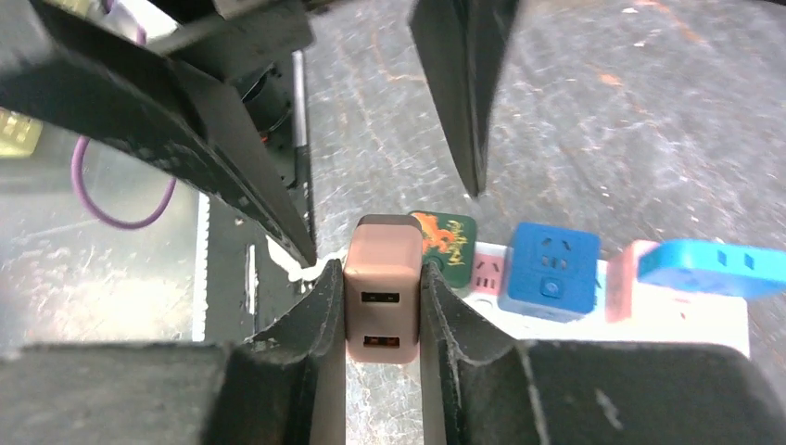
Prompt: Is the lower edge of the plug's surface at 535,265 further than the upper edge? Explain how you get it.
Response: Normal (right, down, forward): (-0.14, -0.33, -0.93)
Result: no

